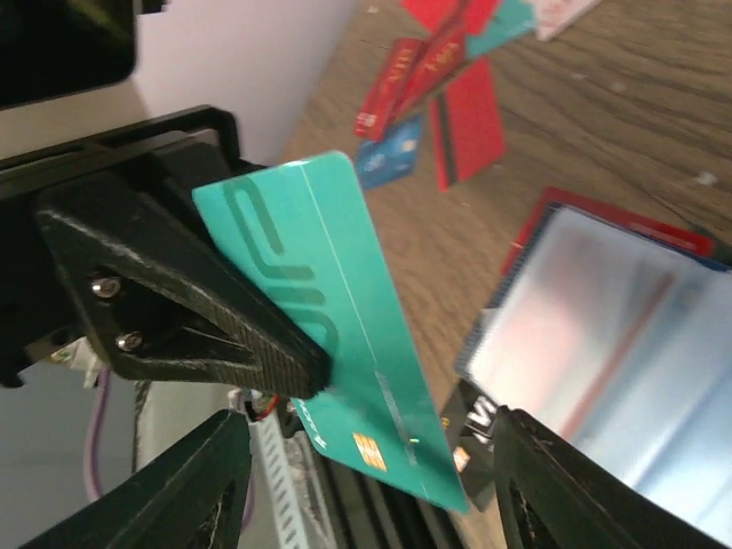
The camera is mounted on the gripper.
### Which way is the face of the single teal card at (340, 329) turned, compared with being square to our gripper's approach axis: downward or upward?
downward

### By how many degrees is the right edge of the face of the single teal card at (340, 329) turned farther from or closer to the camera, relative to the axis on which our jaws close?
34° closer to the camera

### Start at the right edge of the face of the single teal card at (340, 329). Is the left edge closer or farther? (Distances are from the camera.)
farther

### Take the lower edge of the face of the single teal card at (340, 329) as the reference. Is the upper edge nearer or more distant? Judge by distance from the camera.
nearer

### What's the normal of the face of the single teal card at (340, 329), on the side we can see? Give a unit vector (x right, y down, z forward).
(-0.56, 0.49, -0.67)

